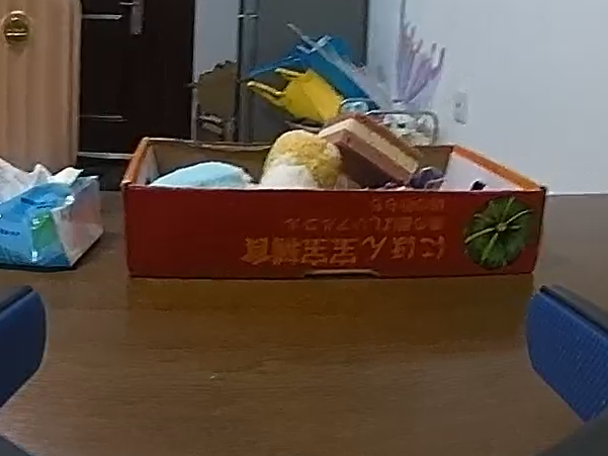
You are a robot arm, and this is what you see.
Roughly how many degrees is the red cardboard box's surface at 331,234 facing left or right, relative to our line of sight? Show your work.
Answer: Normal (right, down, forward): (0.14, 0.31, -0.94)
Result: 10° right
